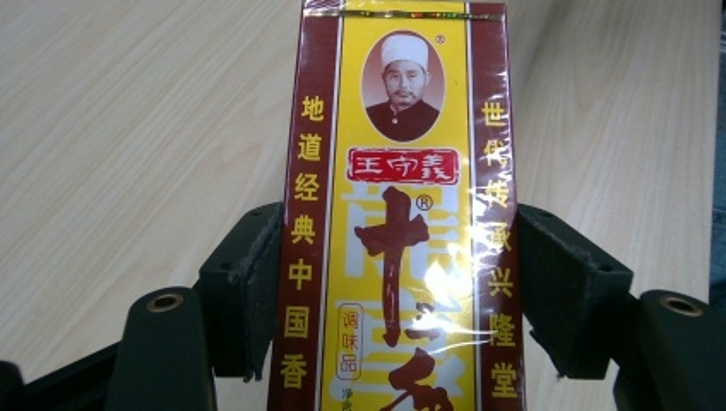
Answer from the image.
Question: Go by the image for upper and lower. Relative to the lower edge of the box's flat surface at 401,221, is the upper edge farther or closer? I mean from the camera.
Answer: Farther.

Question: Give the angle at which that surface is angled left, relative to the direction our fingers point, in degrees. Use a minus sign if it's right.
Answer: 0

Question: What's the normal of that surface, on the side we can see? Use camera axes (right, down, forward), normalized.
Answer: x=0.00, y=-0.24, z=-0.97

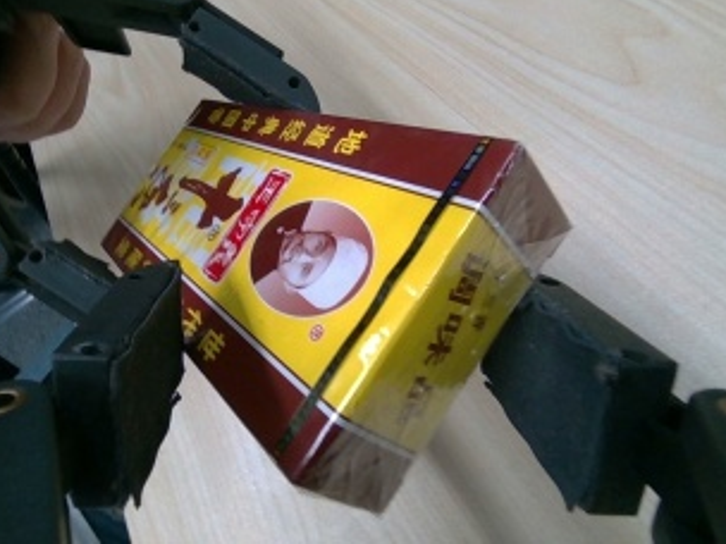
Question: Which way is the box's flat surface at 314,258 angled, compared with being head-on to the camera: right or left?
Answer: Left.

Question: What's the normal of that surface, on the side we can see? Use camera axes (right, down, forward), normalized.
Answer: x=-0.56, y=-0.42, z=-0.72

